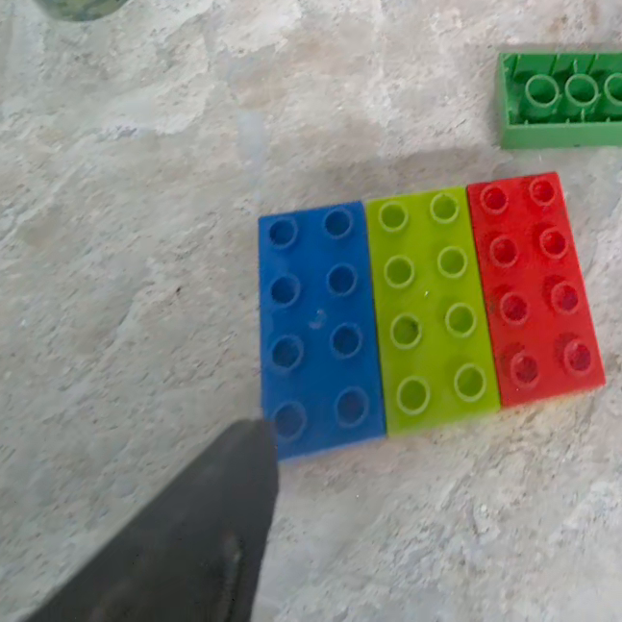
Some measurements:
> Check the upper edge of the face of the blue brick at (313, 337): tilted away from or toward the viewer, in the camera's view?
away
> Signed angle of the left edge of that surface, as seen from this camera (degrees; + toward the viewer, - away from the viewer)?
-7
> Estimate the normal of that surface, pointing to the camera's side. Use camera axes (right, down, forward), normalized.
x=-0.13, y=-0.23, z=-0.97
